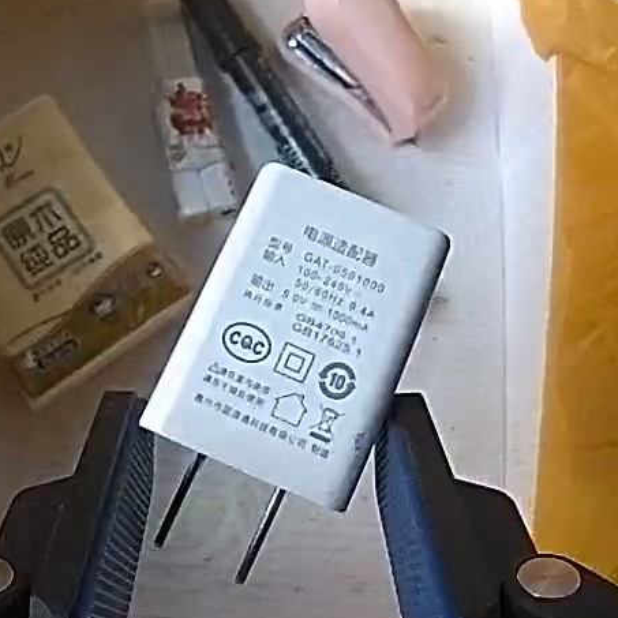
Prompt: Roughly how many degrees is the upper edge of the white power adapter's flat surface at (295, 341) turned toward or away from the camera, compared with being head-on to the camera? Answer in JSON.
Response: {"direction": "away", "degrees": 6}

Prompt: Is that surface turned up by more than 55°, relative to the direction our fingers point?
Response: no

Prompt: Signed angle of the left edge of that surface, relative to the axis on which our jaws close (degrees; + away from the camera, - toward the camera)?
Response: -1

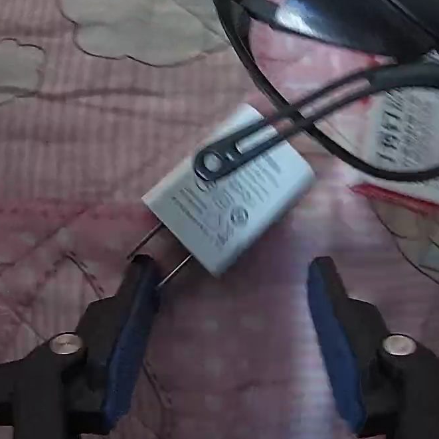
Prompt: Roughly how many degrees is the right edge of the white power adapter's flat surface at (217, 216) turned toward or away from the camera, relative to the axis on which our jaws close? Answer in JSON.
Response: {"direction": "away", "degrees": 11}

